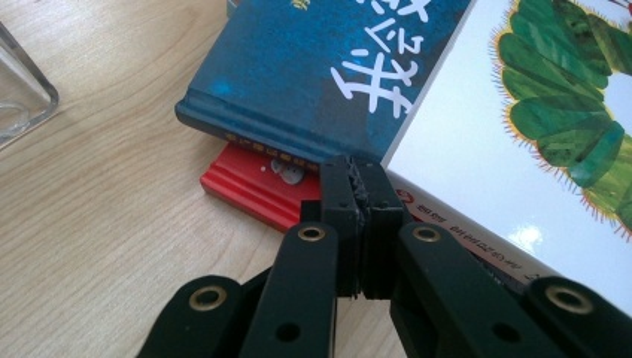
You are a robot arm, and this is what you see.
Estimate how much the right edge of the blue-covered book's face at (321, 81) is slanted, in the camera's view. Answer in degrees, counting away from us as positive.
14

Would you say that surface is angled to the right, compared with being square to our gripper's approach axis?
Yep

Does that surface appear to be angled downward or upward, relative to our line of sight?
Upward

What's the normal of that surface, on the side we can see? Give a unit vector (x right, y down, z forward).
x=0.17, y=-0.39, z=-0.90

